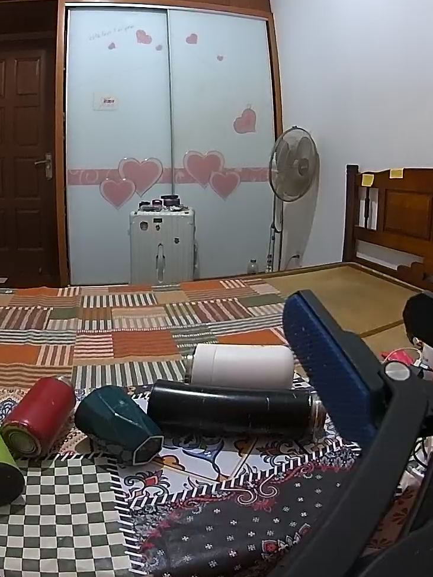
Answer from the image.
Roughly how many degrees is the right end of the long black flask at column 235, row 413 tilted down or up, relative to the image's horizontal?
Down by 3°.

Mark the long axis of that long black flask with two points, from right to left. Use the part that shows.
column 325, row 413 and column 146, row 404

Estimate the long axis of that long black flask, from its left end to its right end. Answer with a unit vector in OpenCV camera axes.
x=0.99, y=0.04, z=-0.11

